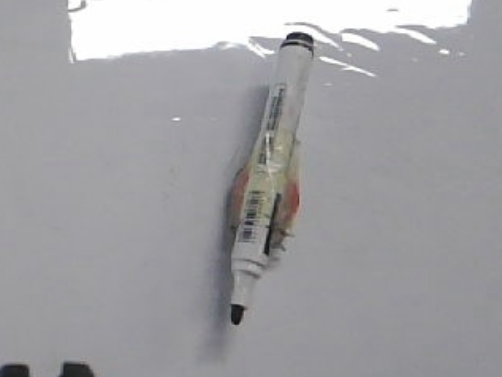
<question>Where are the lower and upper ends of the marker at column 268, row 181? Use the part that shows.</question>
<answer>column 237, row 324 and column 301, row 32</answer>
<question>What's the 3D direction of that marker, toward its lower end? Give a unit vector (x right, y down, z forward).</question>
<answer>x=-0.19, y=0.91, z=-0.38</answer>
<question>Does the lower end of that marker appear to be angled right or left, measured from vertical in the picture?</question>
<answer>Left.</answer>
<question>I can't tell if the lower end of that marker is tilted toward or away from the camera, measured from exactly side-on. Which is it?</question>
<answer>Toward.</answer>
